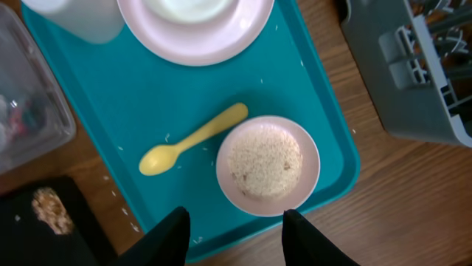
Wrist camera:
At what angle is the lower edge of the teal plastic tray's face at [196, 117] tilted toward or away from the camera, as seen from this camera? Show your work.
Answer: Normal (right, down, forward): x=-0.01, y=0.15, z=-0.99
Result: 5 degrees away from the camera
